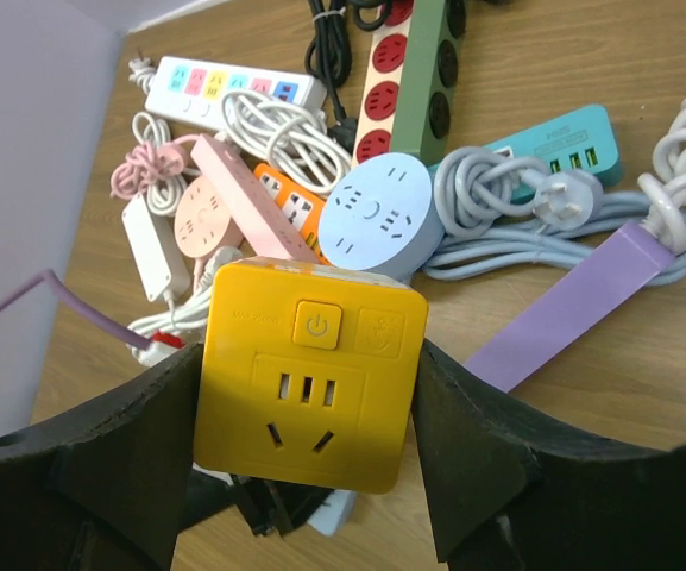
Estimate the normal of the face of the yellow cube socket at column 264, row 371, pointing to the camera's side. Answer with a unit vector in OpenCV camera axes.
[0.04, 0.04, -1.00]
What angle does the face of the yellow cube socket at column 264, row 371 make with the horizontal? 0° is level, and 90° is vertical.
38 degrees
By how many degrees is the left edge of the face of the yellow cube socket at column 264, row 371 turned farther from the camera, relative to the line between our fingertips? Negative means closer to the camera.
0
